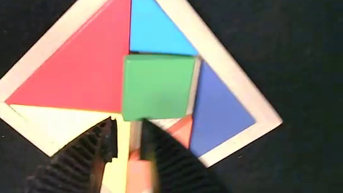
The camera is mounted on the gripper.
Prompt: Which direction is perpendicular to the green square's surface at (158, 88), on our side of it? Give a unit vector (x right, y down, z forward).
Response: [0.14, 0.47, -0.87]

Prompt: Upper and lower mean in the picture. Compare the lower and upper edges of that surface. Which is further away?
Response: Lower.

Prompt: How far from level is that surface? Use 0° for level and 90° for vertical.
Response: 3 degrees.

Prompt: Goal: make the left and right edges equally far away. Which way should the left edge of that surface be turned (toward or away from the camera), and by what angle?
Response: Turn it away from the camera by 7 degrees.

